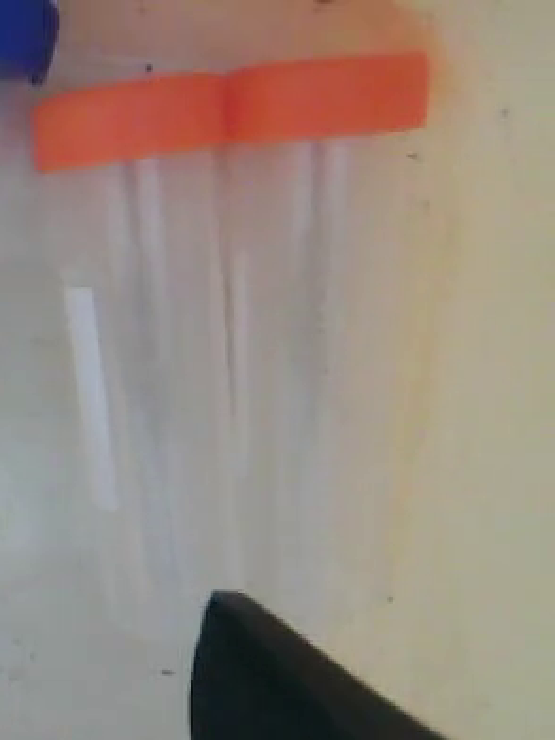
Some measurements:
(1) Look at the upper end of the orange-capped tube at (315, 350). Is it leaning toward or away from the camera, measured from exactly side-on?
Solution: toward
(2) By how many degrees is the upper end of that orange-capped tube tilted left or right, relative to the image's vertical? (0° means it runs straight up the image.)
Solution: 0°
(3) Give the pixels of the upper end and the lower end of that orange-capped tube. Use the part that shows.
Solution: (317, 59) and (316, 630)
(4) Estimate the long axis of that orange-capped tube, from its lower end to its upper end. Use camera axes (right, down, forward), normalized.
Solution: (-0.02, -0.98, -0.21)
